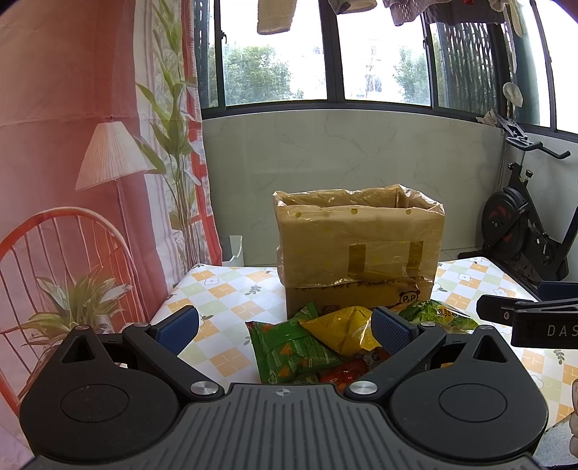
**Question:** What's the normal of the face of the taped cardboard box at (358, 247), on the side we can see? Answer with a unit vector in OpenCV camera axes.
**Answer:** [0.02, 0.34, -0.94]

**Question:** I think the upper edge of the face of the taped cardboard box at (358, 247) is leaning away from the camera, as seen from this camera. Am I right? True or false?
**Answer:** False.

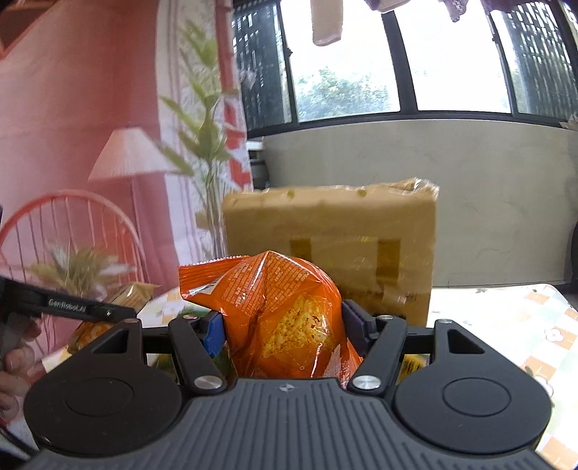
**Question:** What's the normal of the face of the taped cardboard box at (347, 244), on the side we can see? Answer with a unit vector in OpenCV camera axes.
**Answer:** [-0.38, 0.27, -0.89]

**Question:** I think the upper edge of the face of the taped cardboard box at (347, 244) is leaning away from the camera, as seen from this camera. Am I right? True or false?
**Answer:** False.

